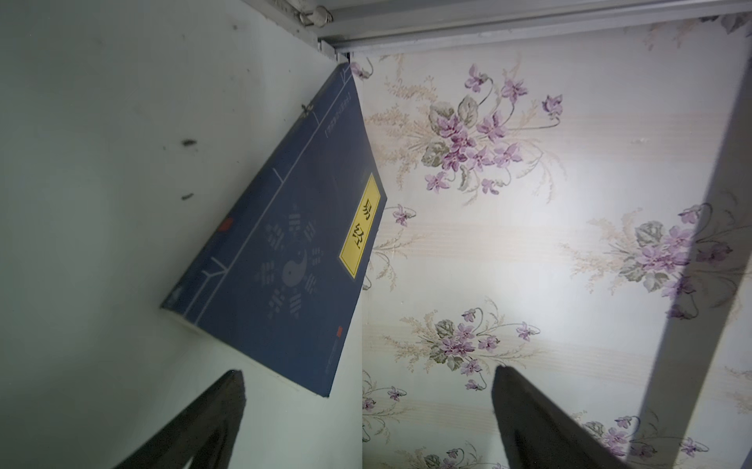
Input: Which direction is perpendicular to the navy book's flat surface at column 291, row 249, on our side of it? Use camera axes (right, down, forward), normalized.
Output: x=0.94, y=0.05, z=-0.34
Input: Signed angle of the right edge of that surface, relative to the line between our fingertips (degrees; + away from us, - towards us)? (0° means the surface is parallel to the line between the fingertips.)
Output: 69
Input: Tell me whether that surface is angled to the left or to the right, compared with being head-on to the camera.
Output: To the right.
